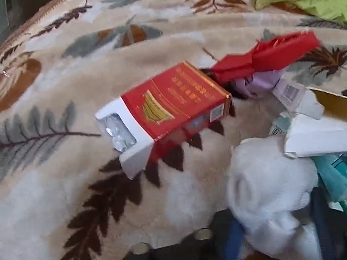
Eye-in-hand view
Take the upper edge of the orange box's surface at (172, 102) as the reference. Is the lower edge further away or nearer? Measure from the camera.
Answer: Nearer
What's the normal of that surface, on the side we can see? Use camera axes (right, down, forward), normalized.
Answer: x=-0.17, y=-0.59, z=-0.79
